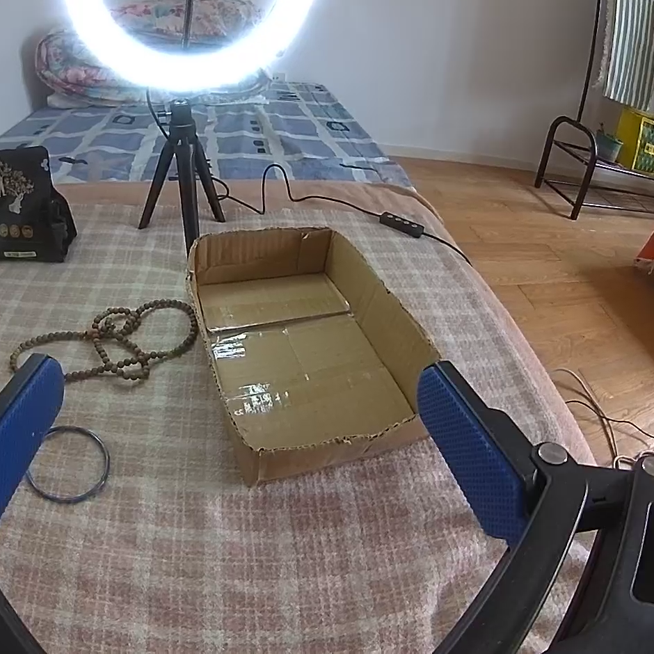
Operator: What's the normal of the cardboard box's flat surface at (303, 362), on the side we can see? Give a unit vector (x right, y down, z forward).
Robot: [0.16, -0.73, -0.67]
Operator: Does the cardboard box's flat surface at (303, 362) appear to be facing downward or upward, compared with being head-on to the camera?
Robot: Upward
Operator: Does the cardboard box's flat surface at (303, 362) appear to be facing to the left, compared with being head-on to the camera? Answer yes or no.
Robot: No
